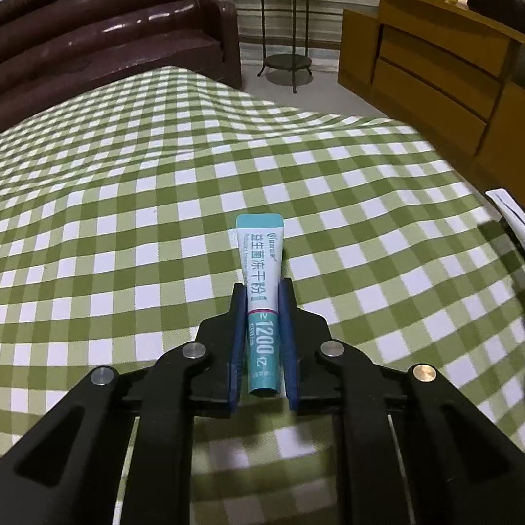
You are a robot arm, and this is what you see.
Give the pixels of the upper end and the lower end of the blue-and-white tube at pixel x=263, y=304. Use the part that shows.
x=261, y=214 and x=264, y=394
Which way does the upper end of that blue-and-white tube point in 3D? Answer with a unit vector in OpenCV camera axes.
(-0.01, -0.84, 0.55)
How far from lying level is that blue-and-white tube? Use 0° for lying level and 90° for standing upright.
1 degree.
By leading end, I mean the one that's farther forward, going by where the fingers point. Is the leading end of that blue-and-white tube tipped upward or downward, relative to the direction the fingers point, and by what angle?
33 degrees up.
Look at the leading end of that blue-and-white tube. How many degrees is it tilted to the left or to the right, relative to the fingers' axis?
0 degrees.
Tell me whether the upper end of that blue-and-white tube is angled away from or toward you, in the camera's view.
Away.
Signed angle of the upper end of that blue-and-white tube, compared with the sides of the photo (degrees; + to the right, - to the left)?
-1
